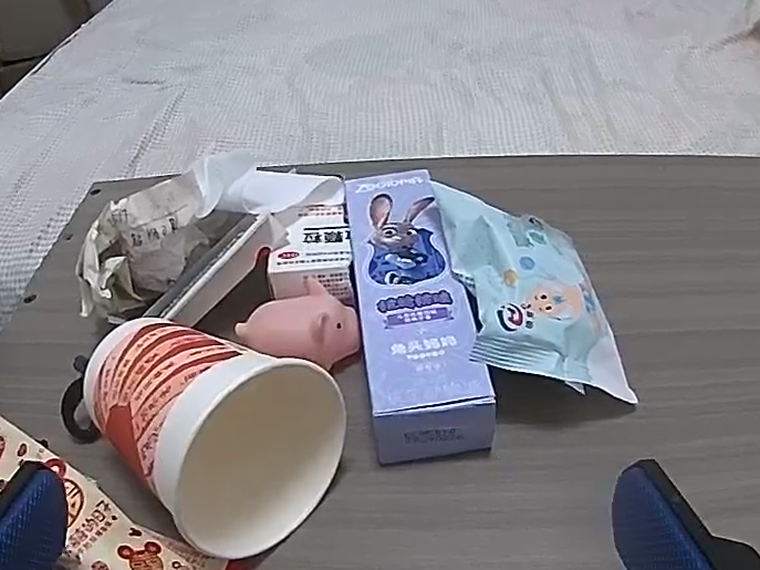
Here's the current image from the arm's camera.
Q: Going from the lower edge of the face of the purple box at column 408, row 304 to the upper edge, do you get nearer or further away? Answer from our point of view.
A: Further away
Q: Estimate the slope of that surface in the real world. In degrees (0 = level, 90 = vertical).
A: 0 degrees
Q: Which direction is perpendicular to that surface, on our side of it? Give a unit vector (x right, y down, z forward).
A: x=-0.10, y=-0.74, z=-0.66
